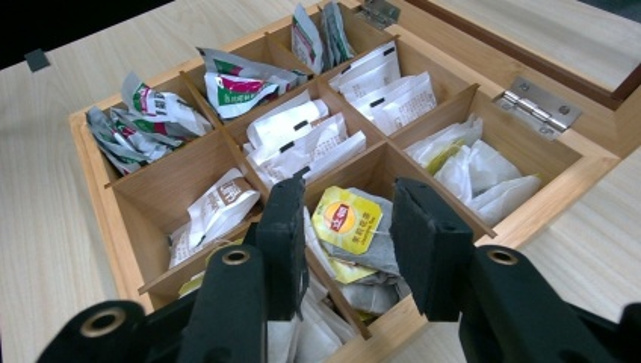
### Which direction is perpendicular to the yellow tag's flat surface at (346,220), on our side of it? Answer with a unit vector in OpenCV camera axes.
x=-0.07, y=-0.30, z=-0.95

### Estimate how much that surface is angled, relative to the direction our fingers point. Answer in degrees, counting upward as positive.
36

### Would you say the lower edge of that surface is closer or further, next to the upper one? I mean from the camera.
closer

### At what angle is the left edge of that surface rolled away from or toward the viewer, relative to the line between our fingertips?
away from the viewer by 4 deg

